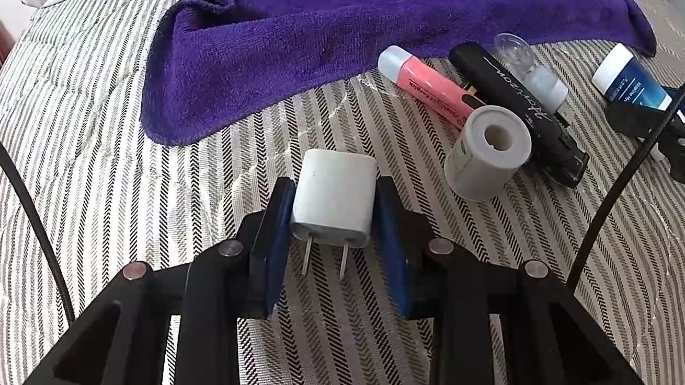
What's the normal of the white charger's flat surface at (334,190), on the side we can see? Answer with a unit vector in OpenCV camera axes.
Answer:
x=0.11, y=-0.29, z=-0.95
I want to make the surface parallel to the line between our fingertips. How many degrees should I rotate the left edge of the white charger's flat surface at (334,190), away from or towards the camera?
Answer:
turn it away from the camera by 4 deg
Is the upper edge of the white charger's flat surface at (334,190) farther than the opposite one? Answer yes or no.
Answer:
yes
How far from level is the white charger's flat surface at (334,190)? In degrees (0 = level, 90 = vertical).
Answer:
7 deg
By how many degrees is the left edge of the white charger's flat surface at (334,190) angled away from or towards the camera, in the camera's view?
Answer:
towards by 5 deg
